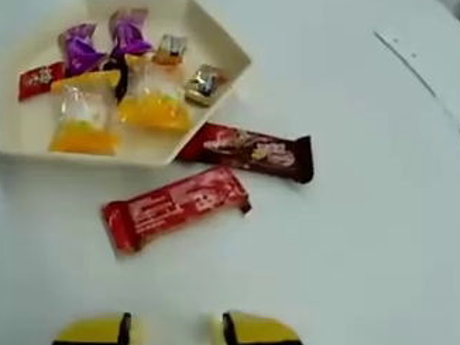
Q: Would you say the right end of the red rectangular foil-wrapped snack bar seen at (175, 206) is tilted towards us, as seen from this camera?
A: No.
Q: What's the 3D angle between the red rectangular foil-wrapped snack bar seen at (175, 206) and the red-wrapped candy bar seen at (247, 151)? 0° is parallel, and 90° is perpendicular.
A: 34 degrees.
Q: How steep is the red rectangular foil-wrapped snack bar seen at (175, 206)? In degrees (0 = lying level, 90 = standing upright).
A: 1 degree.
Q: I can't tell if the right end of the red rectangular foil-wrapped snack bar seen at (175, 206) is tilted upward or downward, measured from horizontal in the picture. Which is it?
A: Upward.
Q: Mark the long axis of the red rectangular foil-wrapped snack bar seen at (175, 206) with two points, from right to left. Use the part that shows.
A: (240, 177) and (109, 234)
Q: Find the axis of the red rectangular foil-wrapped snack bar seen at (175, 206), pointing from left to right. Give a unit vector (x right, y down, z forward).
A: (0.86, -0.37, 0.36)
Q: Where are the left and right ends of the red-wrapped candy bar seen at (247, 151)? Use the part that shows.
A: (179, 140) and (314, 163)
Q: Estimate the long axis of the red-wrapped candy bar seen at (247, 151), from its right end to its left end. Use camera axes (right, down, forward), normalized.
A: (-0.98, -0.15, -0.11)
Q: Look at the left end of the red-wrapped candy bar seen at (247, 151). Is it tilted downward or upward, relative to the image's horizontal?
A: Upward.
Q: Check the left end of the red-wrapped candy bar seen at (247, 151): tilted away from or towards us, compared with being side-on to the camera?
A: Towards us.
